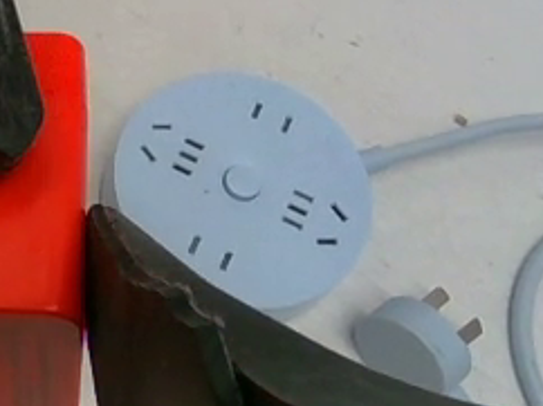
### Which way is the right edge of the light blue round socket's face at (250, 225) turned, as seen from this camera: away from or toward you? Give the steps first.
Normal (right, down, forward): (0.31, -0.39, -0.87)
Result: Away.

